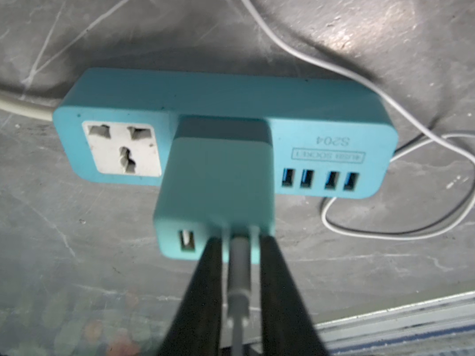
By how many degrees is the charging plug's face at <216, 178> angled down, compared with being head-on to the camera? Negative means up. -35
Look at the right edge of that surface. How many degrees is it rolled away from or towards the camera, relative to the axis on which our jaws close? 0°
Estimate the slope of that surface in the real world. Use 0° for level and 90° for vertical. 85°
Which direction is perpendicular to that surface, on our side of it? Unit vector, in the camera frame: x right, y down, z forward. (0.02, -0.57, -0.82)
